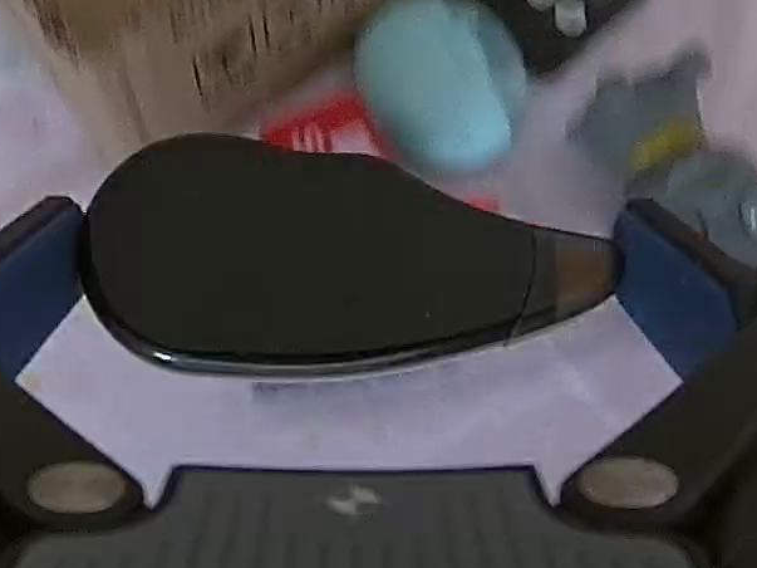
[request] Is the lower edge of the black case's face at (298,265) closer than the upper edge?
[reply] yep
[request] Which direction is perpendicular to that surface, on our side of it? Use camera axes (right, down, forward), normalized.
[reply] x=0.03, y=-0.35, z=-0.94
